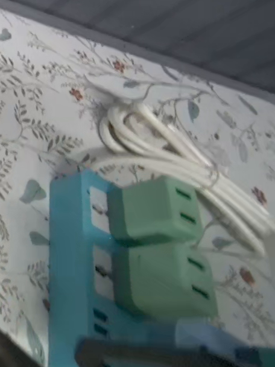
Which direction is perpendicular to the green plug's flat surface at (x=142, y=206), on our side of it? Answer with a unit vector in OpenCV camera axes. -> [-0.62, -0.39, -0.68]
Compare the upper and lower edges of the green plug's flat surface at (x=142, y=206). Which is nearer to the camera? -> The lower edge
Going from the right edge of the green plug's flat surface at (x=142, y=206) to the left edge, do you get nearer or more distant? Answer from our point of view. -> More distant
